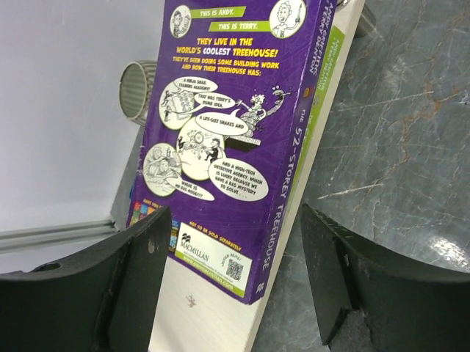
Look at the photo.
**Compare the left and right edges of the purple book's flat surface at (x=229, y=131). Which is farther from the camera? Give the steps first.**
Normal (right, down, forward): [-0.57, 0.03, -0.82]
Result: Left

